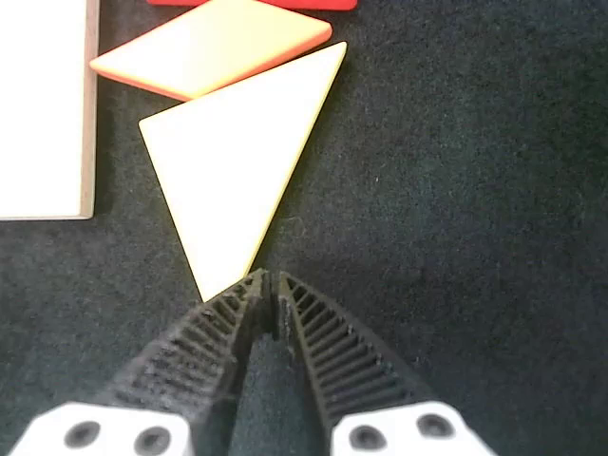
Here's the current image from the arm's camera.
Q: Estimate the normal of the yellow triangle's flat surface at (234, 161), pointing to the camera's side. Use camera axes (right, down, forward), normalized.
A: [-0.01, -0.08, -1.00]
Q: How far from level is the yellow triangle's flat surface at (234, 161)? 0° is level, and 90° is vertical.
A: 2 deg.
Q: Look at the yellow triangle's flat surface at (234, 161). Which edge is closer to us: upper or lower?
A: Lower.
